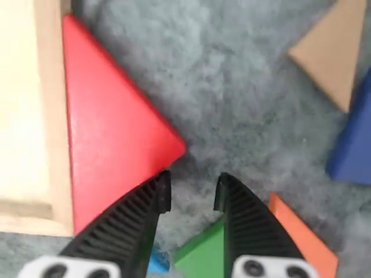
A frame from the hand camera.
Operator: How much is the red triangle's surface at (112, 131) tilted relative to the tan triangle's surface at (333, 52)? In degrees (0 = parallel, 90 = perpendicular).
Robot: 3°
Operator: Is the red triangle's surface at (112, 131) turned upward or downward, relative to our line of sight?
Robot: downward
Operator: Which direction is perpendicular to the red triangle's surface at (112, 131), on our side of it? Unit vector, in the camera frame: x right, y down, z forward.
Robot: (-0.06, 0.34, -0.94)
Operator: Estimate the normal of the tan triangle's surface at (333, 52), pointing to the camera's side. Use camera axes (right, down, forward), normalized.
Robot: (-0.11, 0.32, -0.94)
